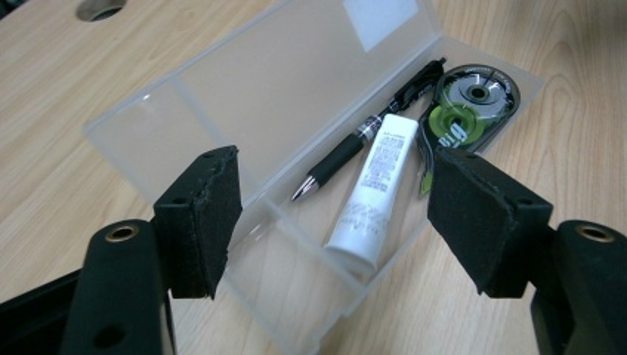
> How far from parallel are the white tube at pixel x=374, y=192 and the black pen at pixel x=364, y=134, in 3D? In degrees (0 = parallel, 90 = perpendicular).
23°
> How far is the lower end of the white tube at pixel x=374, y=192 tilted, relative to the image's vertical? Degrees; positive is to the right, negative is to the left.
-20
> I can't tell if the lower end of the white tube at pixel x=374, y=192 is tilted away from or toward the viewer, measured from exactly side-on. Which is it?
toward
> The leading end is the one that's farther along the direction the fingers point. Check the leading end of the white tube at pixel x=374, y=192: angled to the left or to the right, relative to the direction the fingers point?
right
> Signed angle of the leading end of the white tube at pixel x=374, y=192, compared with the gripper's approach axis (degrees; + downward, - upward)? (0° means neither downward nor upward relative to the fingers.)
-40
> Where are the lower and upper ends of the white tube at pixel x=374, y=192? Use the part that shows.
x=346, y=268 and x=401, y=116
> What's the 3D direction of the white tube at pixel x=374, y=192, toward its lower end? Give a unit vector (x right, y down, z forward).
x=-0.39, y=0.78, z=-0.49
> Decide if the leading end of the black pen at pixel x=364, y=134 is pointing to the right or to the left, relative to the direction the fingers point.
right
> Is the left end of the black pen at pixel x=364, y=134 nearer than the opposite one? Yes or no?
yes
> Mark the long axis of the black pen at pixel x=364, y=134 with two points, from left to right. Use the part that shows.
x=291, y=199 and x=445, y=60
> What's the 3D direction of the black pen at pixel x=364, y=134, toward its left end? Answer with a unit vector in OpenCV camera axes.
x=-0.71, y=0.64, z=-0.31
